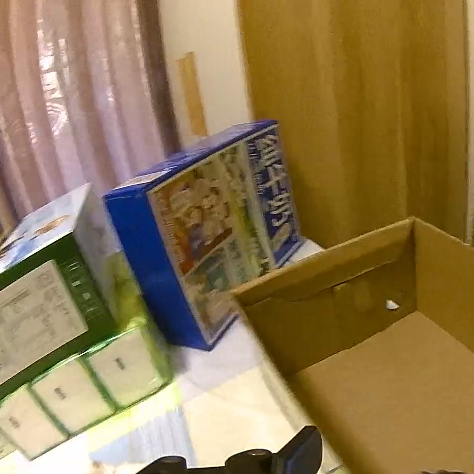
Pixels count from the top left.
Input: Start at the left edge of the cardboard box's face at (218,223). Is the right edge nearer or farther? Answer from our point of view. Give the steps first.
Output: Normal (right, down, forward): [0.77, 0.01, -0.63]
Result: farther
